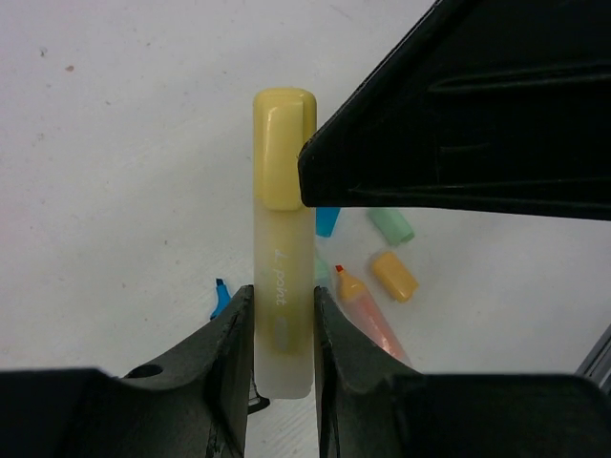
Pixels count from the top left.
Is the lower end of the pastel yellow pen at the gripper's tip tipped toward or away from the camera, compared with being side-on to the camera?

away

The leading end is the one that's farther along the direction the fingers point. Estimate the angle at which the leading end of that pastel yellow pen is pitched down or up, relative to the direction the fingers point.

48° up

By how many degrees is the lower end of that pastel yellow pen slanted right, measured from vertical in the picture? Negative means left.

1

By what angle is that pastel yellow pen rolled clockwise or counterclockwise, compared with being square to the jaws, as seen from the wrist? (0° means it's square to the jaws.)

2° counterclockwise

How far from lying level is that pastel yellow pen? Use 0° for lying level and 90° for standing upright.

24°

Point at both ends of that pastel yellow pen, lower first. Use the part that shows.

(285, 398) and (278, 88)

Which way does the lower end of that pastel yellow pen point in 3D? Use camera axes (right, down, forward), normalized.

x=0.02, y=0.99, z=0.11

